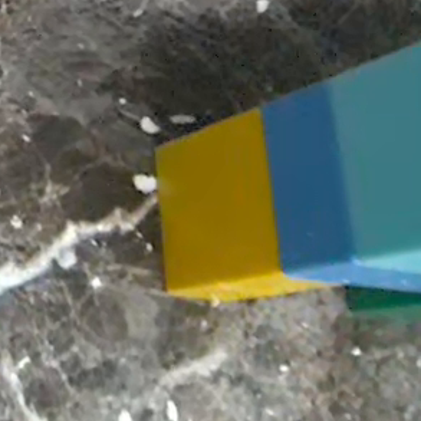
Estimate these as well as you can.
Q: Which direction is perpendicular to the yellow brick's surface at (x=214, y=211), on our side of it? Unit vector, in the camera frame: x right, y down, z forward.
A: [-0.84, -0.01, -0.55]
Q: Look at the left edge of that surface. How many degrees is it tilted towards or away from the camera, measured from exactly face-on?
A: Away by 56 degrees
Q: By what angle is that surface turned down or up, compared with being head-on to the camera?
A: Up by 1 degree
